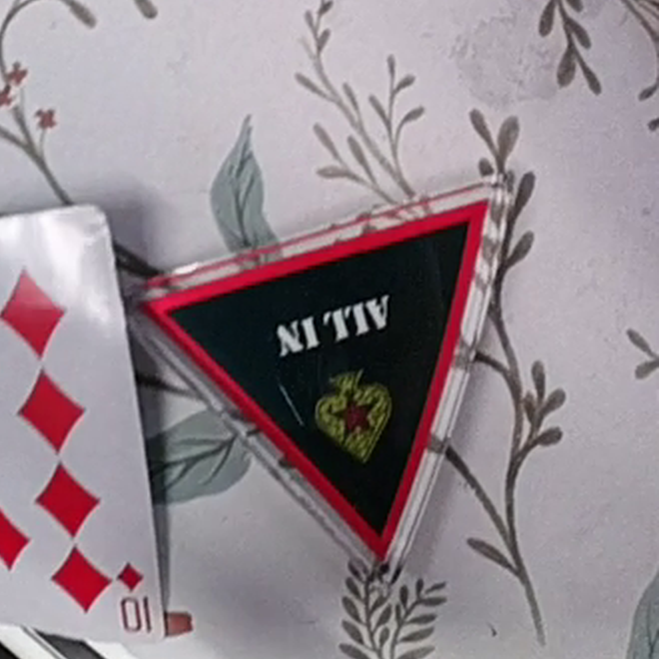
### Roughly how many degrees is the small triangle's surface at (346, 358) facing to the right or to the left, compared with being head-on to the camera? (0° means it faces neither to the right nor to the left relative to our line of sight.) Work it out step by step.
Normal (right, down, forward): (-0.05, 0.09, -0.99)
Result: To the left by 2 deg

